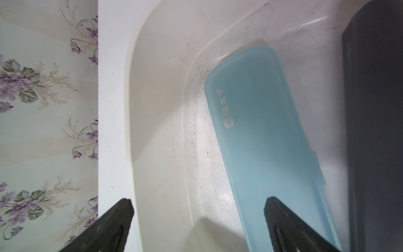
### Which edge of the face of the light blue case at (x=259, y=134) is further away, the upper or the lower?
Lower.

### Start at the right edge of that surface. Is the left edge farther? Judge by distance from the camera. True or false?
True.

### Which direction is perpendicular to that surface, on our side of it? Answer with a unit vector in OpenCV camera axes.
(-0.52, 0.16, -0.84)

